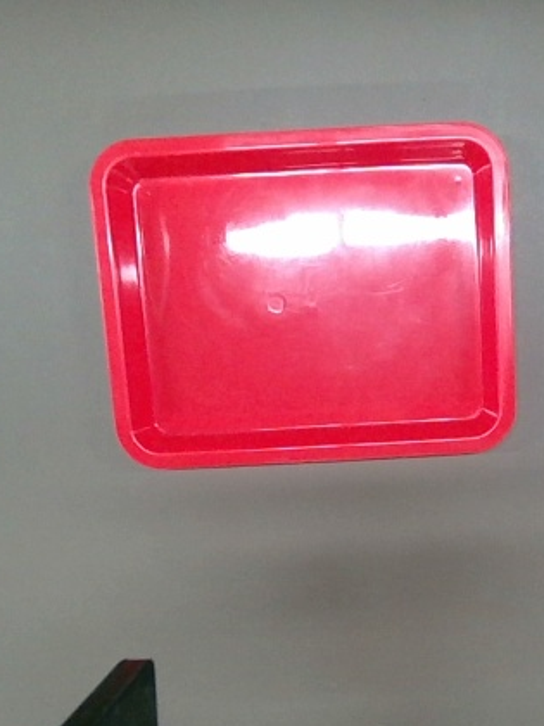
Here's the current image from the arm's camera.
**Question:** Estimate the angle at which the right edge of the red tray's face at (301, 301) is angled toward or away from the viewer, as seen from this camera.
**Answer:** toward by 7°

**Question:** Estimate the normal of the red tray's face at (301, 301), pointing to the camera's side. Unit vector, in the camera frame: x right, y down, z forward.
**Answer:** x=-0.17, y=0.06, z=-0.98

